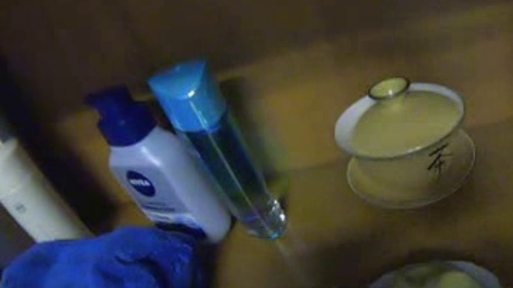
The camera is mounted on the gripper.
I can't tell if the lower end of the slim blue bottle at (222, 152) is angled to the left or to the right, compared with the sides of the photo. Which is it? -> To the right
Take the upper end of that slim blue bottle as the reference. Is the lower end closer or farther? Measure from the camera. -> Farther
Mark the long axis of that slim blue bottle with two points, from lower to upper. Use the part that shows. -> (277, 236) and (174, 65)
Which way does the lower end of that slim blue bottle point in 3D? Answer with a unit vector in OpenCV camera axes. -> (0.37, 0.75, 0.55)
